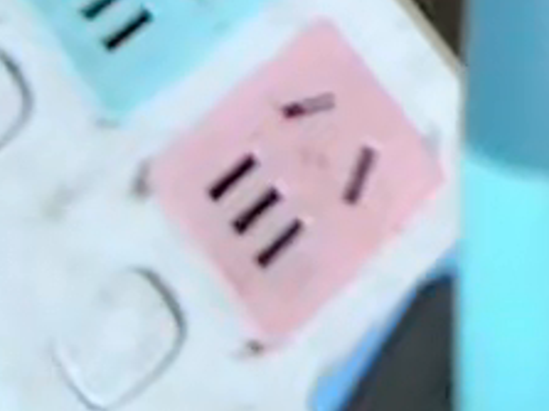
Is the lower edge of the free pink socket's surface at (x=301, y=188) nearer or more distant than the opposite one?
Nearer.
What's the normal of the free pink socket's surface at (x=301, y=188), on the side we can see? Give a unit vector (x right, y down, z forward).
x=-0.09, y=-0.22, z=-0.97
